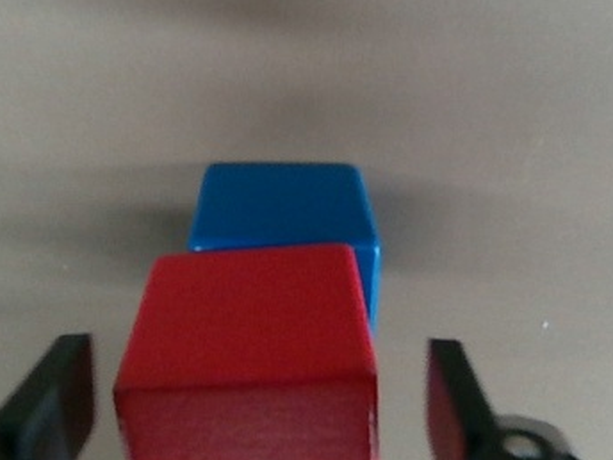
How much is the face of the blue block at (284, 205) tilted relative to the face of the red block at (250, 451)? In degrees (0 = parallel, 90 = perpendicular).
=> 87°.
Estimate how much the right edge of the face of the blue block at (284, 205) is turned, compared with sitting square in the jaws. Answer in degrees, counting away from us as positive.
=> 2
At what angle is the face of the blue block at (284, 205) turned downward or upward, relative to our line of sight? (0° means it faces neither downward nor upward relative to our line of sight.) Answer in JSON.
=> {"direction": "up", "degrees": 62}
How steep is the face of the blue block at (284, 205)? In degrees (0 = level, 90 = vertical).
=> 89°.
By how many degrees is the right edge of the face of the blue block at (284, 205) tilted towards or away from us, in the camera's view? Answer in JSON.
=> {"direction": "away", "degrees": 2}
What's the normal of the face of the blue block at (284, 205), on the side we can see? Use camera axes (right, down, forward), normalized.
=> (0.03, -0.86, -0.50)
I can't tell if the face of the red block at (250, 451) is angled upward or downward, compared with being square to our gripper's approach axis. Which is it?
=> Down.
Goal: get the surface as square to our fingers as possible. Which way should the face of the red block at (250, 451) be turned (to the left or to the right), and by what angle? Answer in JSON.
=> {"turn": "left", "degrees": 1}
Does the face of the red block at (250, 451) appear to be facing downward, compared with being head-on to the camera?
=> Yes.
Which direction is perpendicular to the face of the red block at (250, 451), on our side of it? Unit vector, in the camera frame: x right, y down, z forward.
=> (0.03, 0.46, -0.89)
